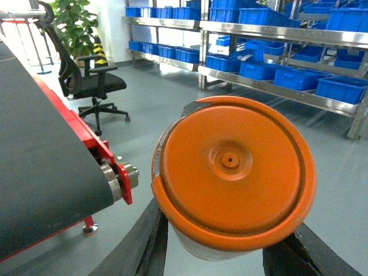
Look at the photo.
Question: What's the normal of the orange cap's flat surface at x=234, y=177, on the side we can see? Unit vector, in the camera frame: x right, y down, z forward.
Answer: x=-0.06, y=-0.22, z=-0.97

